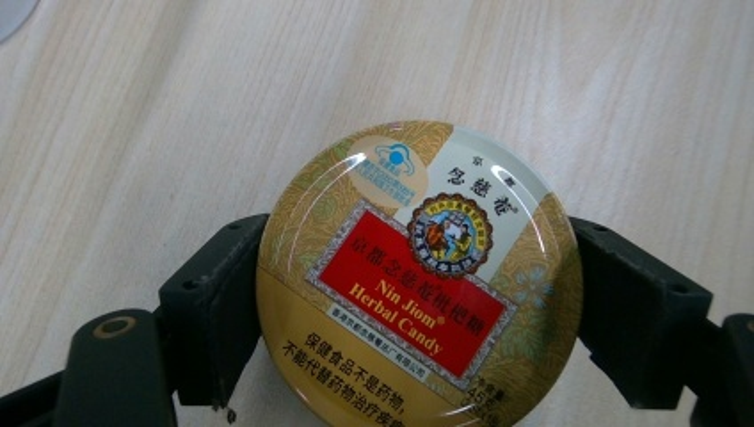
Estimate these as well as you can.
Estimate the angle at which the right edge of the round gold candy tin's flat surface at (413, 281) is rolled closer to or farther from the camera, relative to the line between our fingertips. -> 1 degree closer to the camera.
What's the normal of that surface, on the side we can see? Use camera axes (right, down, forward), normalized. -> [-0.01, -0.07, -1.00]
